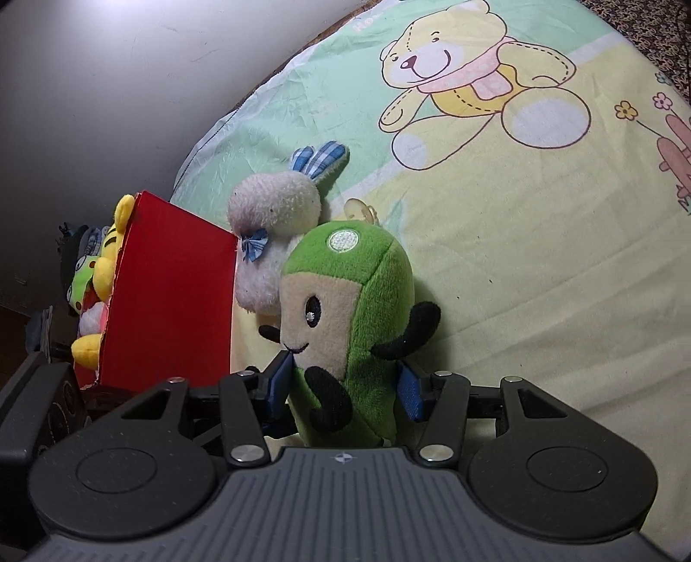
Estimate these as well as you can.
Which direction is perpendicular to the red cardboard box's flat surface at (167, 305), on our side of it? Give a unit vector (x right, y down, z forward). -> [0.80, -0.31, -0.51]
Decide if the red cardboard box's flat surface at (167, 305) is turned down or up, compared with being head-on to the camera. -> up
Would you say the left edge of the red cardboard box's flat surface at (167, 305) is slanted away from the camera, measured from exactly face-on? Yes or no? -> no
